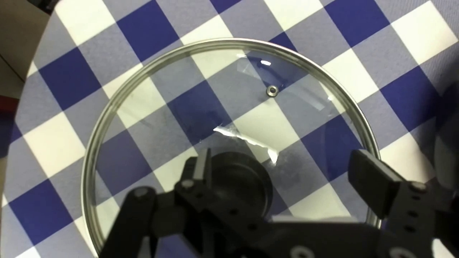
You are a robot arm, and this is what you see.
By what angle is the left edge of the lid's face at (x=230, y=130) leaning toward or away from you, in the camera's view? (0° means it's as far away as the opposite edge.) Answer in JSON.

{"direction": "away", "degrees": 2}

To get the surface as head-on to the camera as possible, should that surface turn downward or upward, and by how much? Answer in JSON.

{"turn": "none", "degrees": 0}

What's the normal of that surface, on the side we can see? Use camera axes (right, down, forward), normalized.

x=-0.04, y=0.00, z=-1.00

